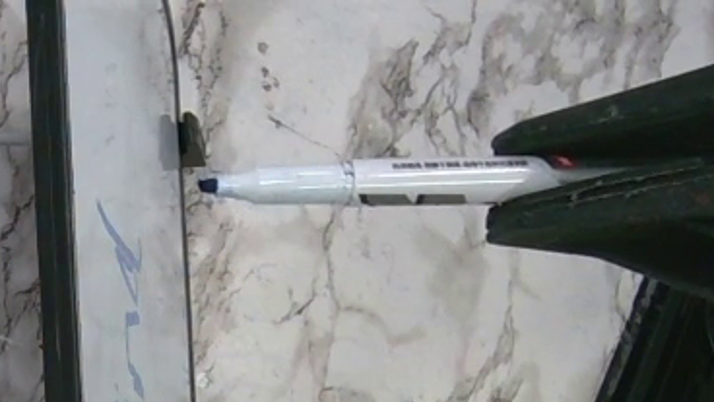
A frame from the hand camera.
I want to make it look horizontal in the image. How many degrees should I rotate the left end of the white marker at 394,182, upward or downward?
Turn it up by 1 degree
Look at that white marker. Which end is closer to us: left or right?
Left
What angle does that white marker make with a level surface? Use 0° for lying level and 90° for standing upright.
25 degrees
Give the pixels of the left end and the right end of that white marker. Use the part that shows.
198,187 and 614,177
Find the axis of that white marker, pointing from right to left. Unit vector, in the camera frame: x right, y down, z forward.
x=-0.96, y=-0.01, z=-0.27
